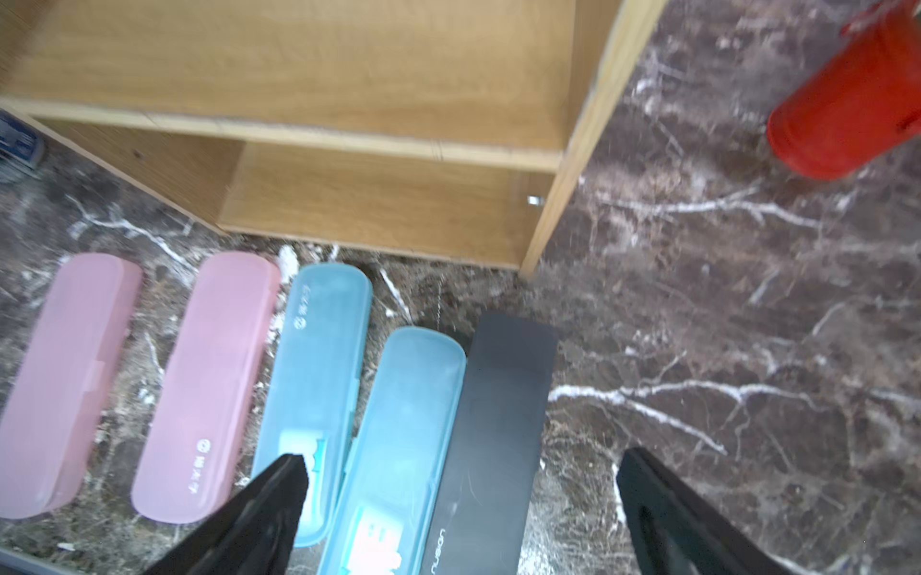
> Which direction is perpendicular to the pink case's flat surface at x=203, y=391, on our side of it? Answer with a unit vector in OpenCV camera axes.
[-0.04, -0.28, -0.96]
